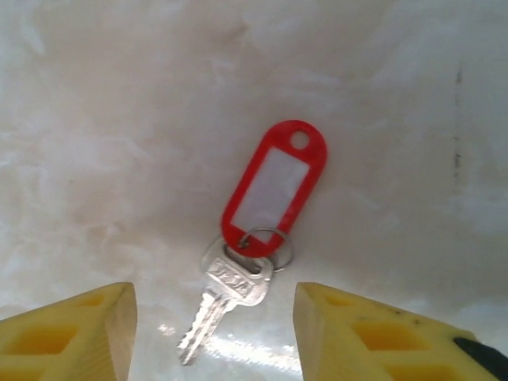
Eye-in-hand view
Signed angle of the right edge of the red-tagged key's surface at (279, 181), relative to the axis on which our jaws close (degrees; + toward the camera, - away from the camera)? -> 19
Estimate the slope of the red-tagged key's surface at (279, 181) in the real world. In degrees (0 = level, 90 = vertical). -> 1 degree
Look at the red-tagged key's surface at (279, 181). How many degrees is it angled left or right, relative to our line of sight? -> Left by 9 degrees
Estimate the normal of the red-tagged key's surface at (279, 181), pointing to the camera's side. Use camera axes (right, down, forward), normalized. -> [-0.22, 0.09, -0.97]
